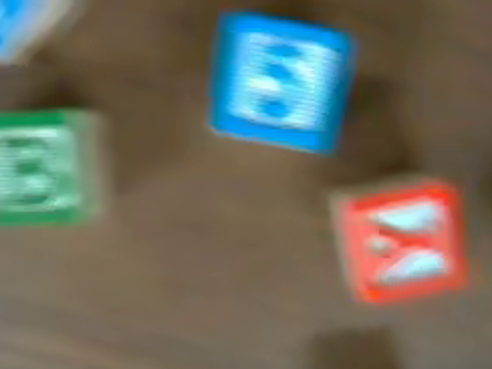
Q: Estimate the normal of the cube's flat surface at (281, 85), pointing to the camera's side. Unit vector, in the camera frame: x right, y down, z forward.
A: x=-0.03, y=0.10, z=-0.99
